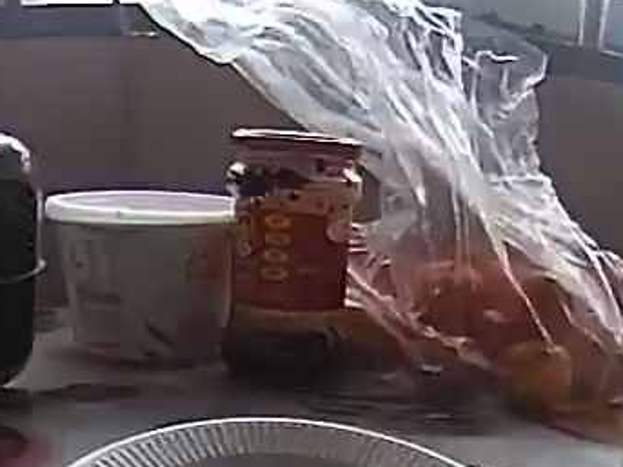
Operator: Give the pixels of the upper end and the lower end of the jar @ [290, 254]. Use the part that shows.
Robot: [300, 132] and [280, 377]
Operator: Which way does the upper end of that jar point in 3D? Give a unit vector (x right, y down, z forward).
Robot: (0.10, -0.99, -0.13)
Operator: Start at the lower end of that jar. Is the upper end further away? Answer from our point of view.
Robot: No
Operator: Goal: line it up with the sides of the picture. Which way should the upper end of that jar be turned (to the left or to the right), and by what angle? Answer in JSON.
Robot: {"turn": "left", "degrees": 5}
